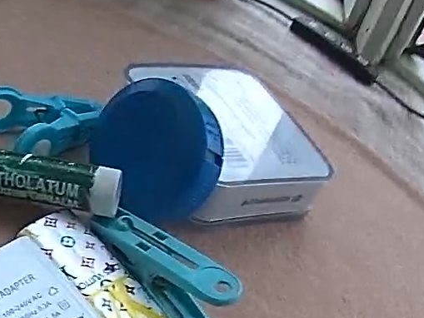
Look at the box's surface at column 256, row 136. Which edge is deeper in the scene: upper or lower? the upper edge
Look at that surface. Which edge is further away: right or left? the right edge
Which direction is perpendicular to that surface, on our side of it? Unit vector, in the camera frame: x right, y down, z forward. x=0.36, y=-0.71, z=-0.60
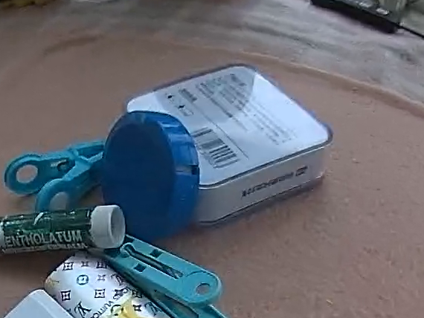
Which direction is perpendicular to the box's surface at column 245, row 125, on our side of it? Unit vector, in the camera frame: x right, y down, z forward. x=-0.01, y=-0.73, z=-0.69
